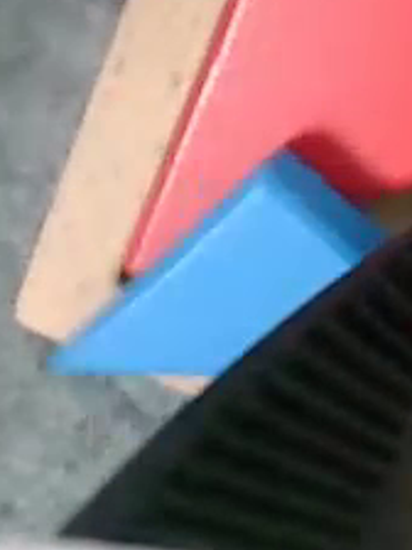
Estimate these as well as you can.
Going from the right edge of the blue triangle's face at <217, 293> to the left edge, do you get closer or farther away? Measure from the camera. Farther away.
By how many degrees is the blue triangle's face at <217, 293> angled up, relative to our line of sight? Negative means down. -36
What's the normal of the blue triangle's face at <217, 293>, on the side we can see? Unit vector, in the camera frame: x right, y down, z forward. x=-0.27, y=0.55, z=-0.79
